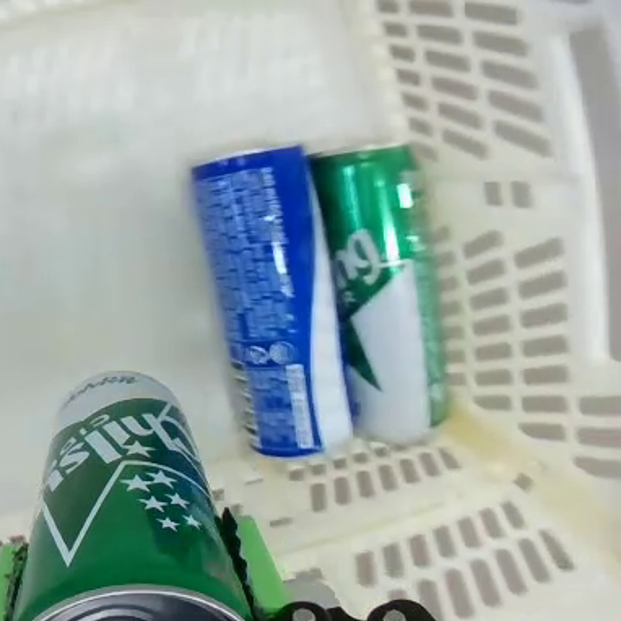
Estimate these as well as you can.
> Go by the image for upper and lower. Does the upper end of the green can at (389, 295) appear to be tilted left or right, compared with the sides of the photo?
Left
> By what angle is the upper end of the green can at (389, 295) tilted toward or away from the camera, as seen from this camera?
12° toward the camera
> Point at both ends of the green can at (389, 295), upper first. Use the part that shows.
(361, 148) and (405, 443)
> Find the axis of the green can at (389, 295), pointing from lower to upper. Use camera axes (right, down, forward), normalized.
x=-0.17, y=-0.97, z=-0.20
